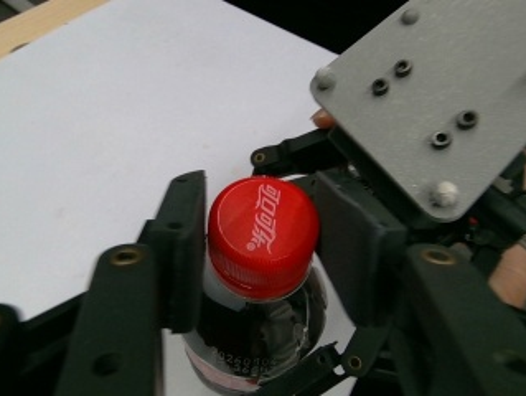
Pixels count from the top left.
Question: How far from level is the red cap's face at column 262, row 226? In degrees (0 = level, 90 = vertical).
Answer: 3°

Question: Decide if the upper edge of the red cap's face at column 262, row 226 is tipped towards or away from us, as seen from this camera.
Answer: Away

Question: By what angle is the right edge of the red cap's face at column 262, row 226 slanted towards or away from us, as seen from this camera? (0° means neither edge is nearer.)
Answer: 8° away

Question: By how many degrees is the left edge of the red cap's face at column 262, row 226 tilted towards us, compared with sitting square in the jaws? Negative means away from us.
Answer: 3

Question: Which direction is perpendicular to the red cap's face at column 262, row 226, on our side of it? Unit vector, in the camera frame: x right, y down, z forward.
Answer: (0.12, -0.56, -0.82)

